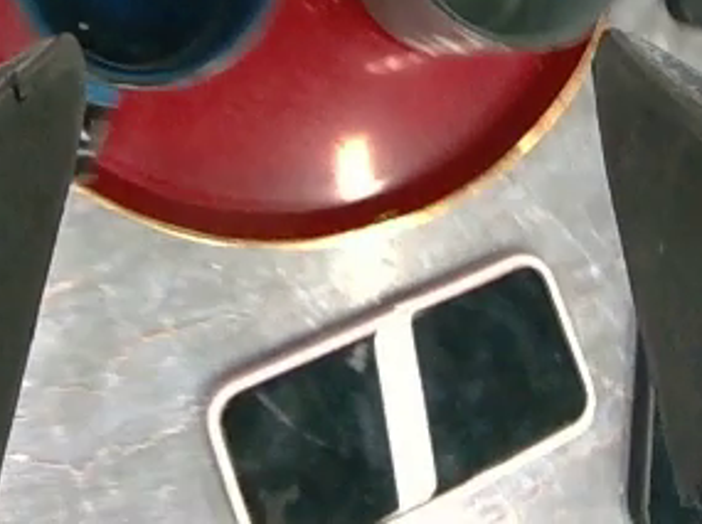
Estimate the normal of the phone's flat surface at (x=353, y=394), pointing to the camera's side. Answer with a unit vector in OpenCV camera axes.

[0.21, 0.13, -0.97]

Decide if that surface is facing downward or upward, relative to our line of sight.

Downward.

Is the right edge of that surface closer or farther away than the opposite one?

Farther away.

